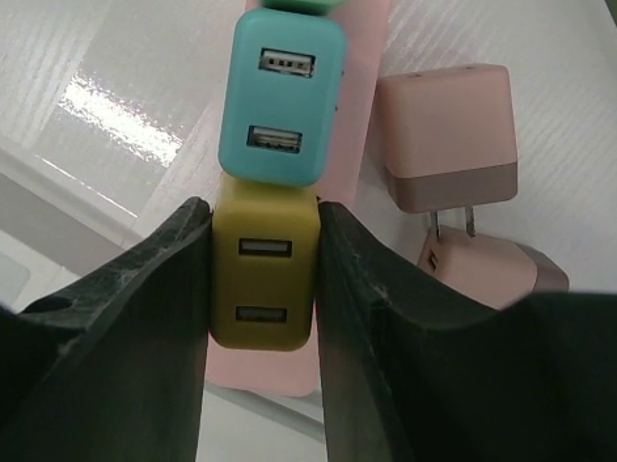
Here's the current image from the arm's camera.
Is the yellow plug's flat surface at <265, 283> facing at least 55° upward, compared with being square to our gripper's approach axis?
no
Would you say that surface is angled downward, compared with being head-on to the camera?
yes
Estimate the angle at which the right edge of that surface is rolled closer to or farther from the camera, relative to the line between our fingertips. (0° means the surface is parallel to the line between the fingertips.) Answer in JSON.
{"direction": "farther", "degrees": 1}
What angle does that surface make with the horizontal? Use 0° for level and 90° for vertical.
4°
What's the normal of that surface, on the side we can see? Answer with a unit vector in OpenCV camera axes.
(0.07, 0.43, -0.90)
